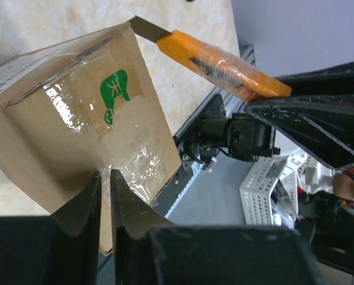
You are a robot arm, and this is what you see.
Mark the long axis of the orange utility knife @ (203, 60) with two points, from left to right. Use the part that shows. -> (129, 20) and (283, 104)
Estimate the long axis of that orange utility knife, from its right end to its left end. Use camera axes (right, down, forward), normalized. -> [-0.85, -0.50, -0.17]
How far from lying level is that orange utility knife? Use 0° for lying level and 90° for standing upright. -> 42°
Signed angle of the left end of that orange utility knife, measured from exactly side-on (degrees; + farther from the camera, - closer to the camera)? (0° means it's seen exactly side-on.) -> -6
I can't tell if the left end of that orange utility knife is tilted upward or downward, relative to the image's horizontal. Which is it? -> Up
